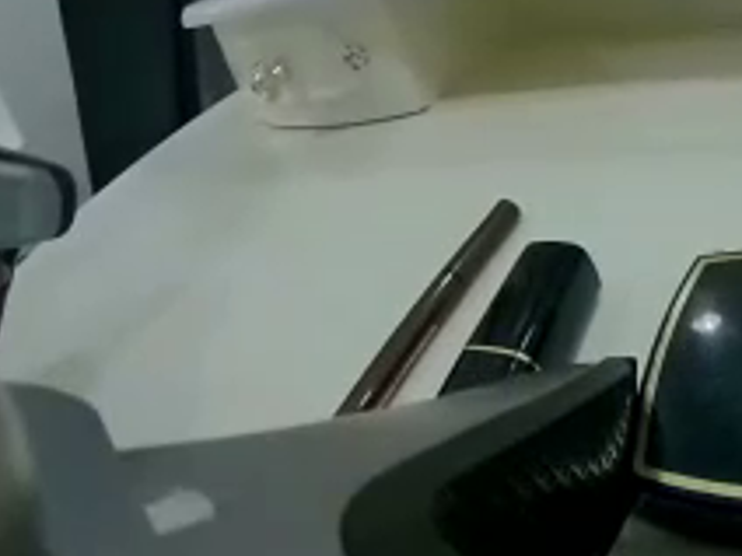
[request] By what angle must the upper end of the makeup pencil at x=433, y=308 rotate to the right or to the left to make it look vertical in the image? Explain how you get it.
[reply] Ends: upper x=514, y=202; lower x=352, y=425
Result: Turn it 36° left.
